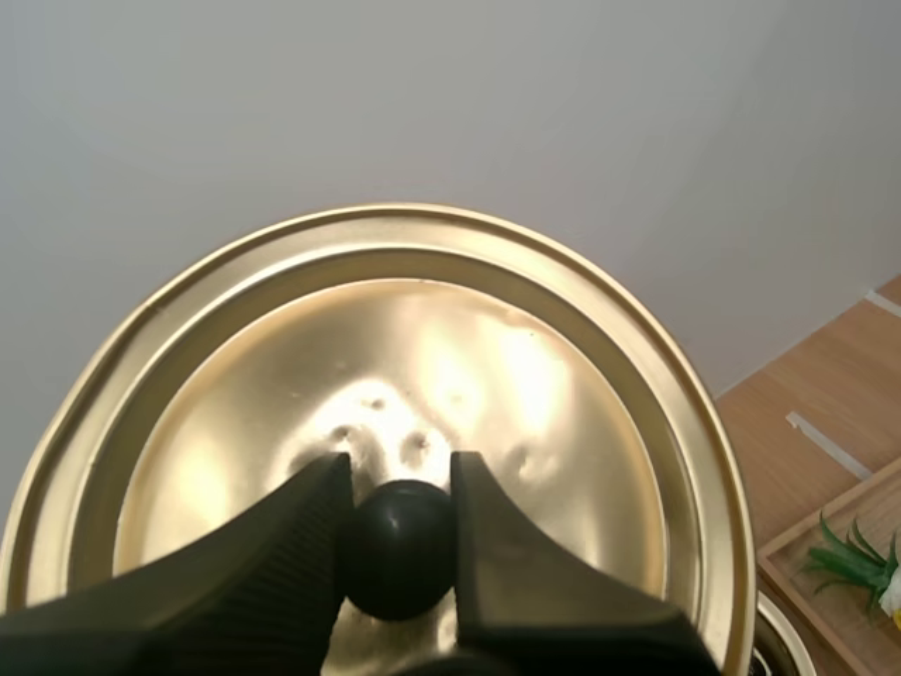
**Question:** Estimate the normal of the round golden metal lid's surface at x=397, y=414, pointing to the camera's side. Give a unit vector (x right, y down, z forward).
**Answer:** [0.02, -0.24, -0.97]

